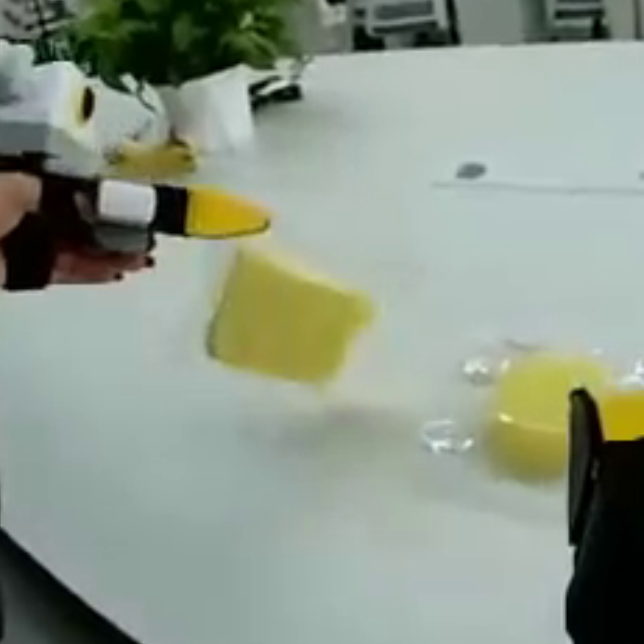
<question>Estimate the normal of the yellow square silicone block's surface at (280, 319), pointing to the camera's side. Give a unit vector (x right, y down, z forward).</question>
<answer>x=0.15, y=0.17, z=-0.97</answer>
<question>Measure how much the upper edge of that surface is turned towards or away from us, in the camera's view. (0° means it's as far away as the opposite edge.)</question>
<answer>Towards by 10 degrees.</answer>
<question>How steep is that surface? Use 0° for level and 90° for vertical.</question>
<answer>64 degrees.</answer>
